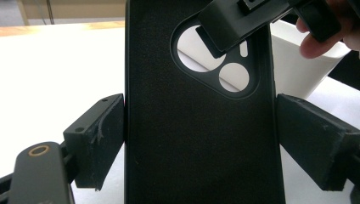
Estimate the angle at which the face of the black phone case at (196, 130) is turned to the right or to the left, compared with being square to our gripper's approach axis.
1 degree right
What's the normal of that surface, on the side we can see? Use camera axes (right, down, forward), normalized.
x=0.01, y=-0.26, z=-0.96
